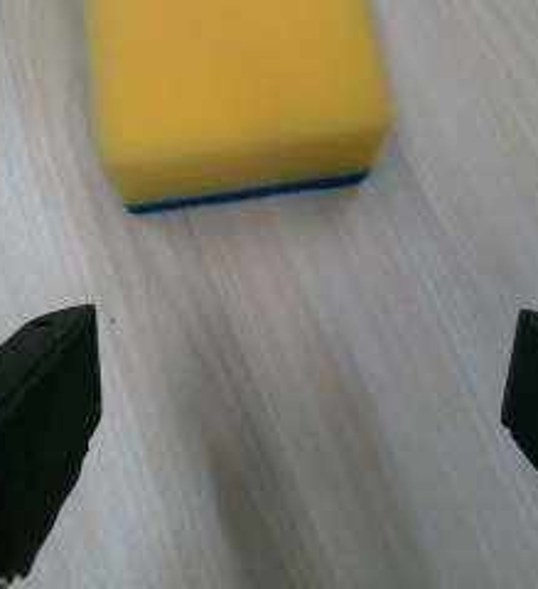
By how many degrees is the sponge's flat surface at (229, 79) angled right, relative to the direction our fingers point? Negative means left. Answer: -1
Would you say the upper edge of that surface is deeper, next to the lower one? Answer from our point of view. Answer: Yes.
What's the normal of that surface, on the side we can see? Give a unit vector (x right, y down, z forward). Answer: [0.04, -0.15, -0.99]
